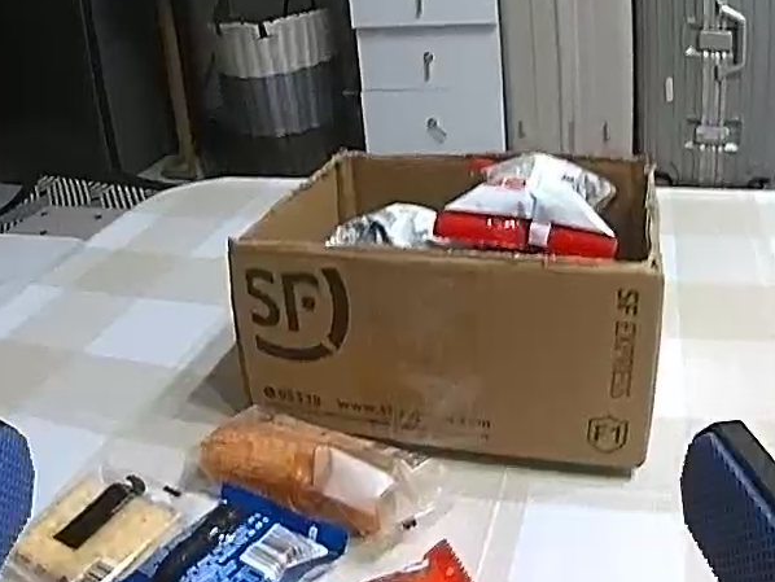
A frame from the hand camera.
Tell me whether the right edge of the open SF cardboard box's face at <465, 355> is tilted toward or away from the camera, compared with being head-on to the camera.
Toward the camera.
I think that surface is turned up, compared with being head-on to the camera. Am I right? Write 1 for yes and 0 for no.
0
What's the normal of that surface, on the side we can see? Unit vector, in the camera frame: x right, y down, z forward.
(-0.34, 0.43, -0.84)
